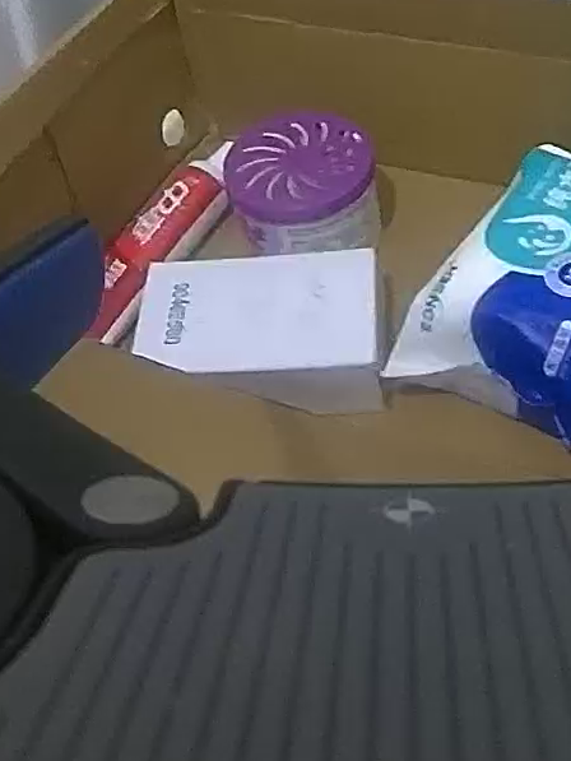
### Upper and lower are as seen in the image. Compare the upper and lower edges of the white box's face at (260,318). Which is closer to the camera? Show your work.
Normal (right, down, forward): (-0.15, -0.58, -0.80)
Result: Lower.

